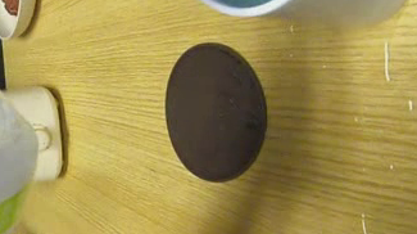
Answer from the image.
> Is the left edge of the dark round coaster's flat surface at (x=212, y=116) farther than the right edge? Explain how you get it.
Normal (right, down, forward): (-0.70, 0.11, -0.71)
Result: yes
